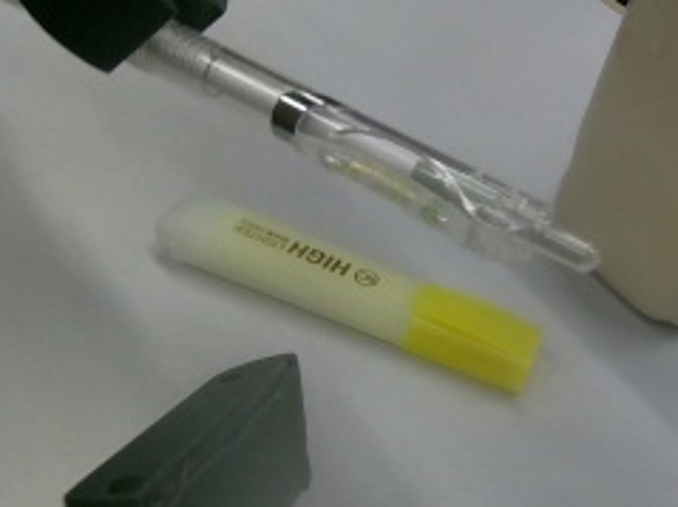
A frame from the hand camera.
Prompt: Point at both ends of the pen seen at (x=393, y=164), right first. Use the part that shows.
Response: (x=591, y=274) and (x=145, y=27)

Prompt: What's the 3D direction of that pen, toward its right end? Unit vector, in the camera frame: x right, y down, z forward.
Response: [0.84, 0.47, -0.29]

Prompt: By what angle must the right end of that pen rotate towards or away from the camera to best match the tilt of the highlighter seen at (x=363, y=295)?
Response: turn it 2 deg away from the camera

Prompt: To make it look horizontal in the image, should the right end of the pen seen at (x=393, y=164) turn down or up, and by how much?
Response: turn it 29 deg up

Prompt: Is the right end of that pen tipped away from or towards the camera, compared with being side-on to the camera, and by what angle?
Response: 19 deg towards

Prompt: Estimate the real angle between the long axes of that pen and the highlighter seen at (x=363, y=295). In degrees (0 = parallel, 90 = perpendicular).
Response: 7 deg

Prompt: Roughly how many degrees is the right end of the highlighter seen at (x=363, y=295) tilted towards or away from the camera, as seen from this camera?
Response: 14 deg towards

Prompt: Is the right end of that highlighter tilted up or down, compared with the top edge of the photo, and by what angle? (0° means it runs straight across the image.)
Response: 22 deg down

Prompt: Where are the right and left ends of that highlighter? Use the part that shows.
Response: (x=534, y=365) and (x=165, y=215)

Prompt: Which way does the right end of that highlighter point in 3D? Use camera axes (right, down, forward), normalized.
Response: [0.89, 0.36, -0.28]

